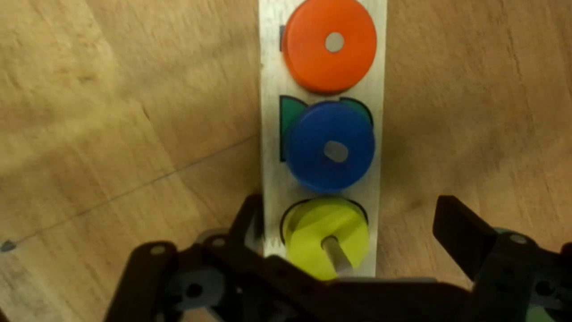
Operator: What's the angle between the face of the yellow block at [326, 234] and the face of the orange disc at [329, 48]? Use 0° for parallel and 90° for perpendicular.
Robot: 4°
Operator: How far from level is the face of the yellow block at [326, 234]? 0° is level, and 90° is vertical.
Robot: 2°
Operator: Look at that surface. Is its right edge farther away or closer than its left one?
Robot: farther away
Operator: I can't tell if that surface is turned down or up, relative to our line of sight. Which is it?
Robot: down
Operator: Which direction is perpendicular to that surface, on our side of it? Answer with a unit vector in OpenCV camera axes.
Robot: [0.16, 0.16, -0.97]
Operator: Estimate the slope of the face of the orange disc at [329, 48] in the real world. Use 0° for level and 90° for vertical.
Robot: 2°
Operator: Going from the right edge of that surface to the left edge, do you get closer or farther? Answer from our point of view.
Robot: closer
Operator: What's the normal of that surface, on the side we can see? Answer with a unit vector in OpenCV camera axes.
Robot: [0.15, 0.23, -0.96]
